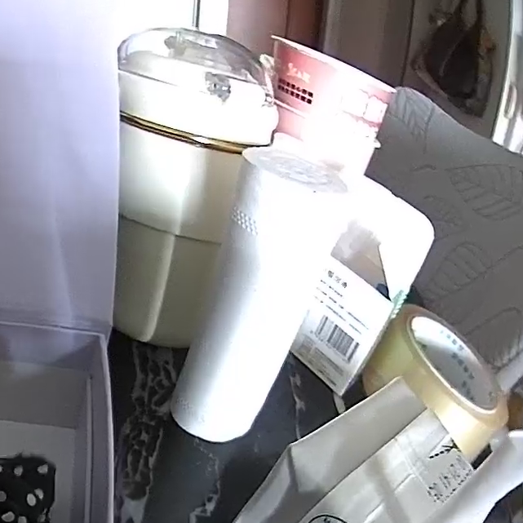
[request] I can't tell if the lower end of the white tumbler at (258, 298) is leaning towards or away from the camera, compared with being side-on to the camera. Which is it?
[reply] away
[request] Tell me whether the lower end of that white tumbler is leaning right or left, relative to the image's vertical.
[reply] left
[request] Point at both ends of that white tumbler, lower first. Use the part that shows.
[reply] (196, 436) and (304, 156)
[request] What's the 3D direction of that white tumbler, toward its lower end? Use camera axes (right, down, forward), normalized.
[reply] [-0.35, 0.84, 0.41]
